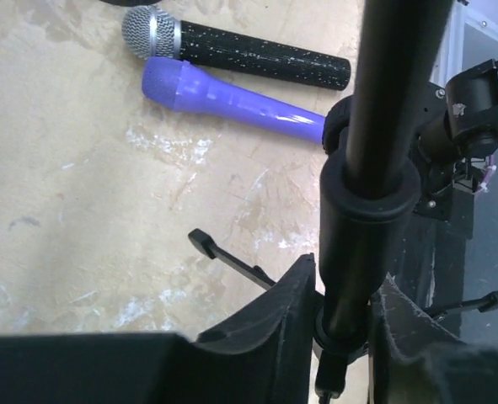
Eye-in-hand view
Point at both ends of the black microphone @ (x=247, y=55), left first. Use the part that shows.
(x=122, y=29) and (x=349, y=77)
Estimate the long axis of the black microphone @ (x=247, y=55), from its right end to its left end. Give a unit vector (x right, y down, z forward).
(-0.97, -0.01, -0.24)
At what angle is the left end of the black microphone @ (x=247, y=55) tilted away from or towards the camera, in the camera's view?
towards by 13 degrees
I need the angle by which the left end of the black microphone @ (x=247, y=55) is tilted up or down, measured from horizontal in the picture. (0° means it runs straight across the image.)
up by 12 degrees
